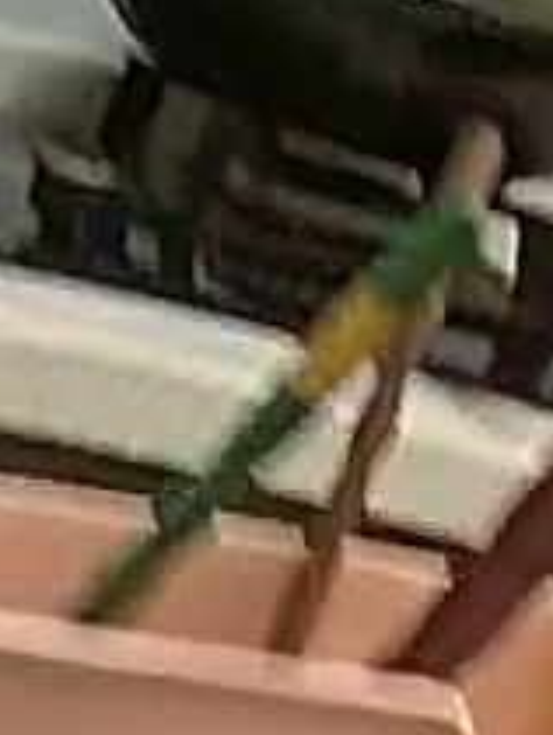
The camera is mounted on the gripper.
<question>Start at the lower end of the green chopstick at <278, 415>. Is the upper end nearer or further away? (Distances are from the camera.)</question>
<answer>nearer</answer>
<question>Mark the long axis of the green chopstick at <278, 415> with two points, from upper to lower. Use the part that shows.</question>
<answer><474, 206> and <82, 627></answer>
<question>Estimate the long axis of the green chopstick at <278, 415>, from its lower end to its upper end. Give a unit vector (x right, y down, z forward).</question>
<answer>(0.66, -0.73, -0.17)</answer>
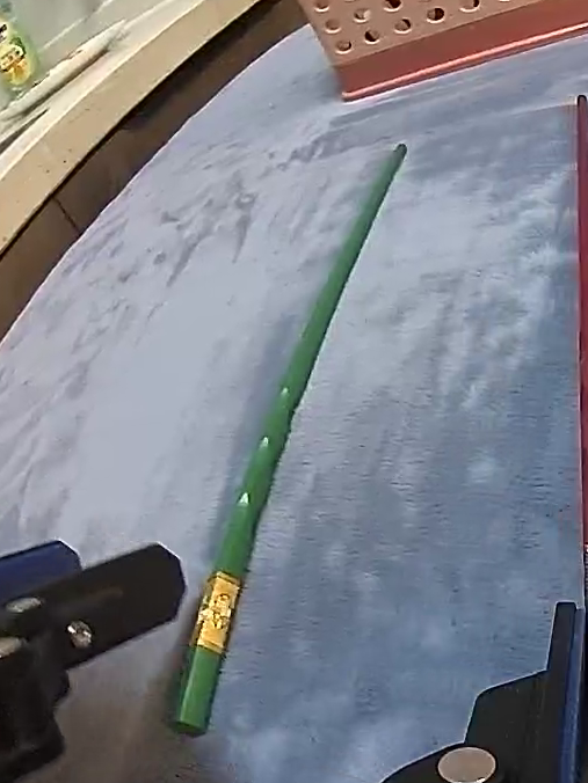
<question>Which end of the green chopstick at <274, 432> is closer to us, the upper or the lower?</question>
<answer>the lower end</answer>
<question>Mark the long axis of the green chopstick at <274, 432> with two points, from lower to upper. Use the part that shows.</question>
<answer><186, 733> and <402, 145></answer>
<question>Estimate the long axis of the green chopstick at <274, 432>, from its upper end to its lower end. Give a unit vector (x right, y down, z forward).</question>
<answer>(-0.29, 0.74, -0.60)</answer>
